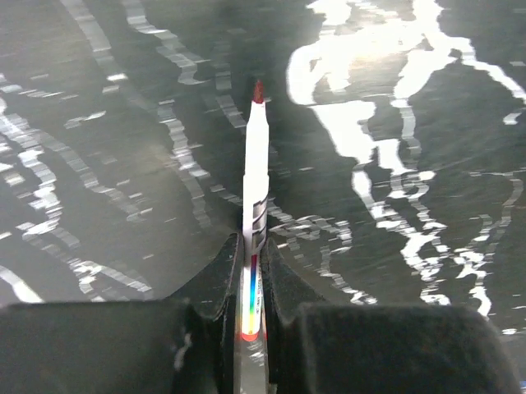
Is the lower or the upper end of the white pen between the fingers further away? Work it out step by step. Ends: upper [259, 80]; lower [249, 341]
Axis, lower to upper (right, down, forward): (0.05, -0.91, -0.42)
Result: lower
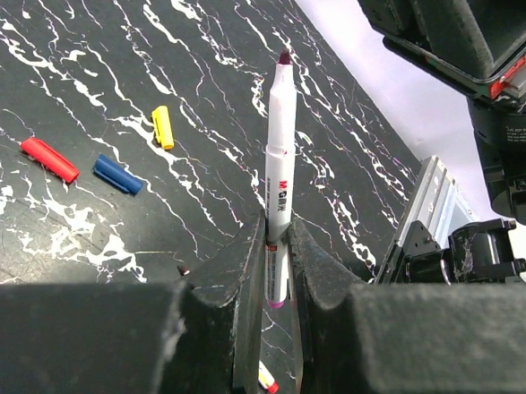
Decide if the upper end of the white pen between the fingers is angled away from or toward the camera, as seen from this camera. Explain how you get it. Ends: upper [285, 49]; lower [274, 307]
Axis, lower to upper (right, down, forward): (0.00, -0.74, -0.67)
Result: toward
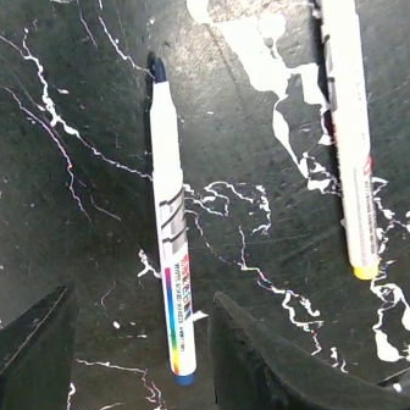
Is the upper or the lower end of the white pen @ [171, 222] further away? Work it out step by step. Ends: upper [157, 59]; lower [185, 385]
Axis, lower to upper (right, down, forward): (-0.04, -0.89, -0.46)
Result: lower
